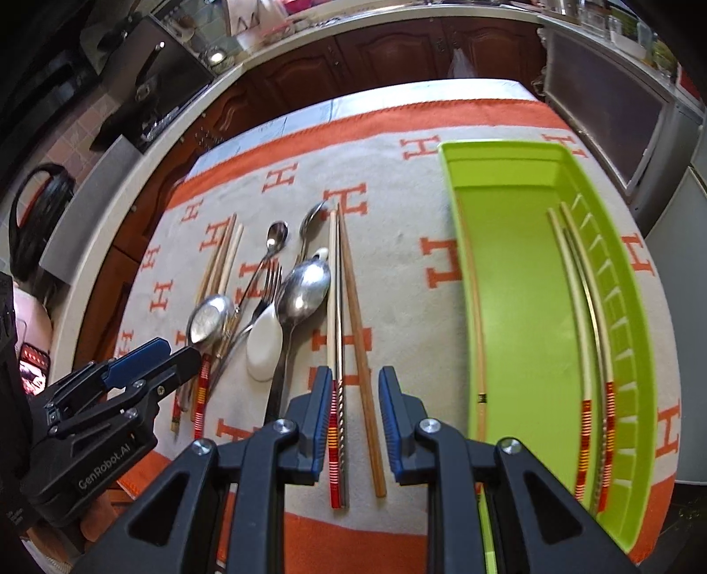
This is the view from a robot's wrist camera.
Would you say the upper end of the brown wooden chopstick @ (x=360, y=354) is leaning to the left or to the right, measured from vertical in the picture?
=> to the left
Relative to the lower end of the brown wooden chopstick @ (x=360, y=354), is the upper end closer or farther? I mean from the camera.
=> farther
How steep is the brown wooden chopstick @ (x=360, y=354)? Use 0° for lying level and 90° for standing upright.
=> 0 deg
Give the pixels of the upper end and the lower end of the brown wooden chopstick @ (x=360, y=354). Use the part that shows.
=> (x=340, y=209) and (x=381, y=497)
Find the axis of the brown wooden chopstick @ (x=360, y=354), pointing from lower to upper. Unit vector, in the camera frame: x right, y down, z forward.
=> (-0.13, -0.85, 0.50)
